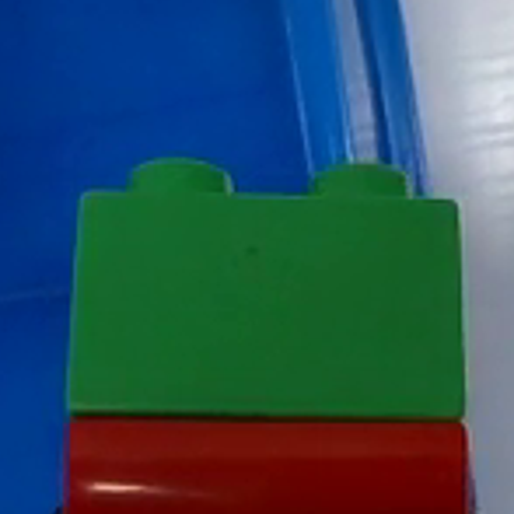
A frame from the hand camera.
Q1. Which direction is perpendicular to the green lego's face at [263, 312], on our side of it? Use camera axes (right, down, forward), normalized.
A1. (0.01, -0.35, -0.94)

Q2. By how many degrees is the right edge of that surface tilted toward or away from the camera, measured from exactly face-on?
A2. 1 deg away from the camera

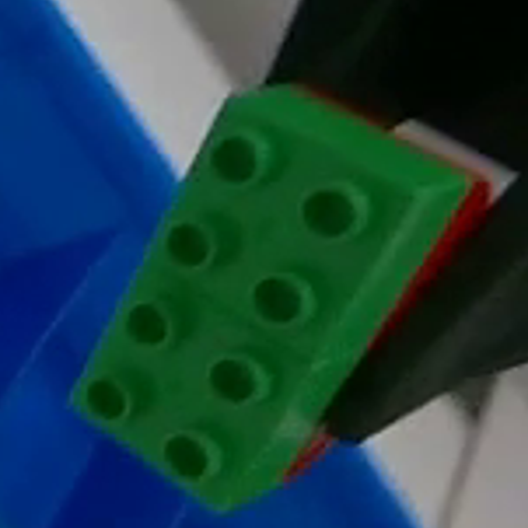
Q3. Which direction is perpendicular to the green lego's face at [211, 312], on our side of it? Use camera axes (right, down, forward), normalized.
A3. (-0.24, 0.19, -0.95)

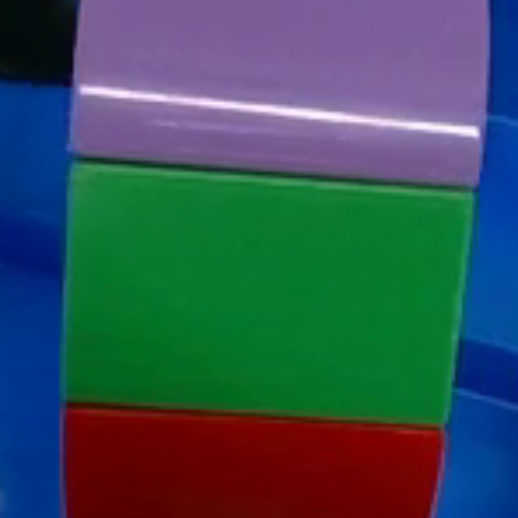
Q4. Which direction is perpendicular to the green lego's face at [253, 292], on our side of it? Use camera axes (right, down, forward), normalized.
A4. (0.04, 0.29, -0.96)

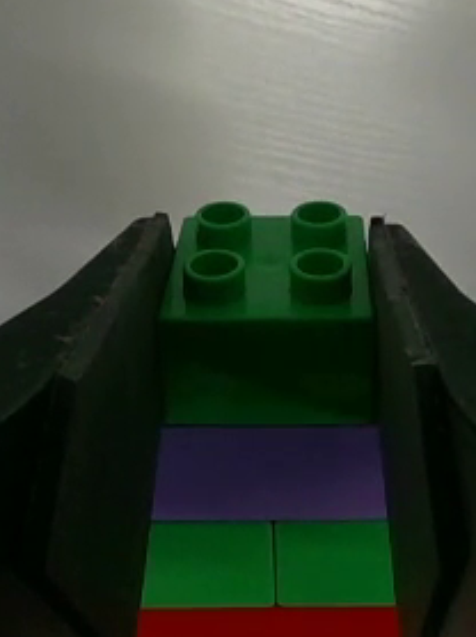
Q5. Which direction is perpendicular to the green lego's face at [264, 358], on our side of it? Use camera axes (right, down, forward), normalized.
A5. (-0.06, 0.55, -0.83)

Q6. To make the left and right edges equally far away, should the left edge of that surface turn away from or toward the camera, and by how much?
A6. turn it 3 deg toward the camera

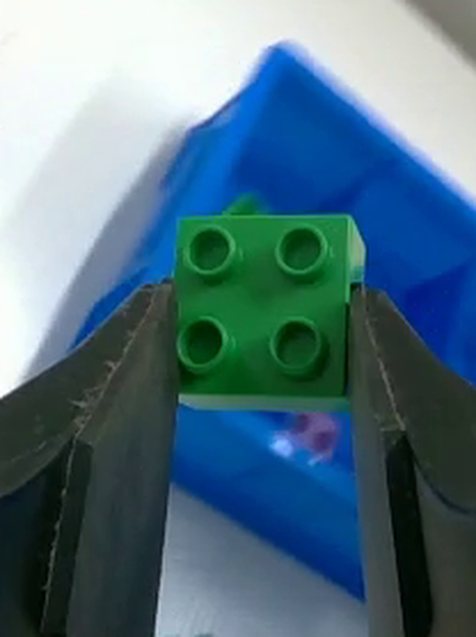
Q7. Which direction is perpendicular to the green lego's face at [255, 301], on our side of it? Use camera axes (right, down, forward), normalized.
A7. (-0.18, -0.27, -0.95)

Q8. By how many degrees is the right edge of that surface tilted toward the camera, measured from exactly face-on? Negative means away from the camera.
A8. 10

